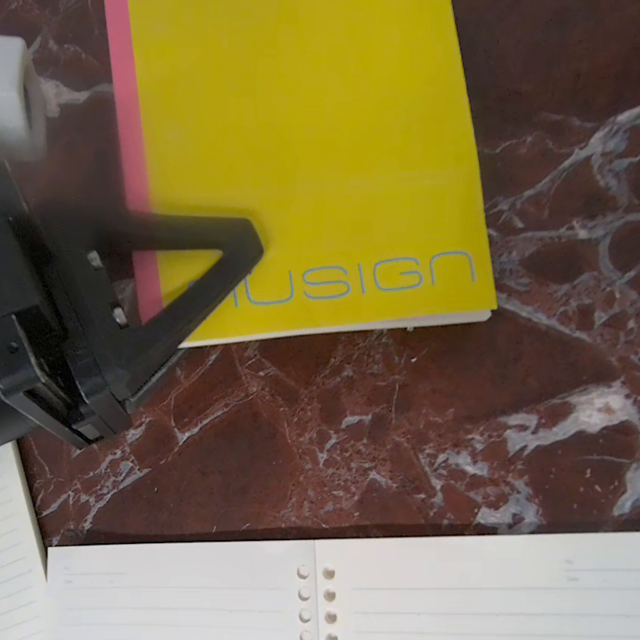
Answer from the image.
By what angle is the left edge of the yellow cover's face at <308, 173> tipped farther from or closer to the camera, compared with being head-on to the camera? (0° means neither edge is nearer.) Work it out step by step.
Normal (right, down, forward): [0.14, -0.32, -0.94]
Result: 8 degrees closer to the camera.

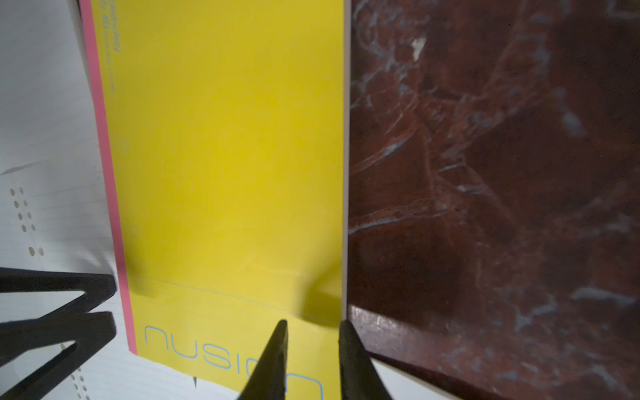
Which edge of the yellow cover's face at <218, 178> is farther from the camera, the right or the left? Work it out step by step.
Normal (right, down, forward): [-0.27, 0.16, -0.95]
Result: The left edge.

